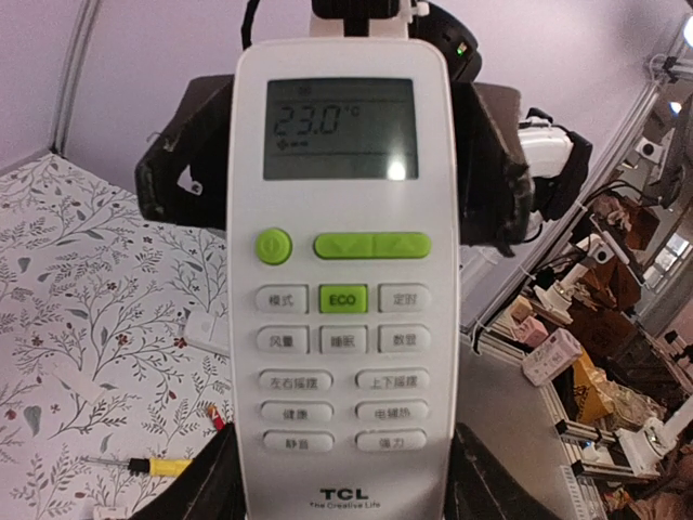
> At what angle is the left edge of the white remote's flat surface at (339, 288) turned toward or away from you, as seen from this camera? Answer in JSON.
{"direction": "toward", "degrees": 1}
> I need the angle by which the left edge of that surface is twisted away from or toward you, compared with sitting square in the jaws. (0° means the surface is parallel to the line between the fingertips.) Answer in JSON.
{"direction": "toward", "degrees": 2}
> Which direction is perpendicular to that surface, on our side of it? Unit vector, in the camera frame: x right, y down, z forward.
(0.03, -0.01, -1.00)
